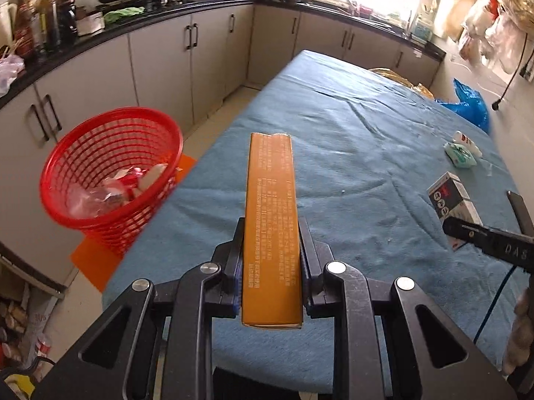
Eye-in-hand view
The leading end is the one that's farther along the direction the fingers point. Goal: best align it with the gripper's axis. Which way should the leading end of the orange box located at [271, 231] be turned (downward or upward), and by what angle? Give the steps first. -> Ends: upper [272, 132]; lower [270, 329]
Axis, lower to upper (right, down, forward): (0.02, -0.88, 0.48)
Fingers: (0.01, -0.41, 0.91)
Result: Turn it down by 37°.
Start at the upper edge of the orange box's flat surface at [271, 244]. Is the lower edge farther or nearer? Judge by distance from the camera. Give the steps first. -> Normal (right, down, forward): (0.06, -0.48, -0.87)
Result: Nearer.
